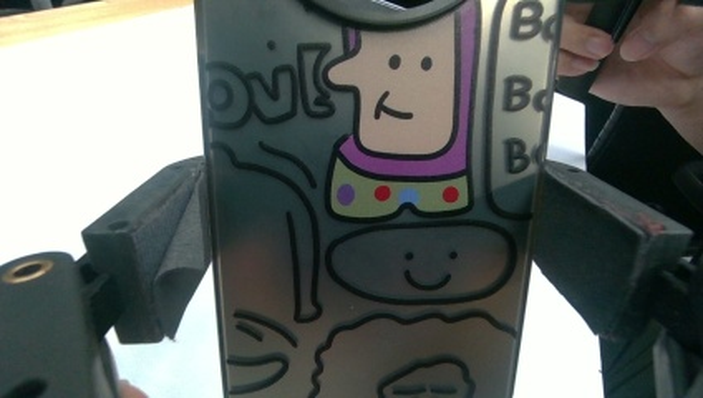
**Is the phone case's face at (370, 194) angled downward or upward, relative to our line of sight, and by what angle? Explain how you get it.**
Normal (right, down, forward): x=0.05, y=0.20, z=-0.98
Result: 11 degrees down

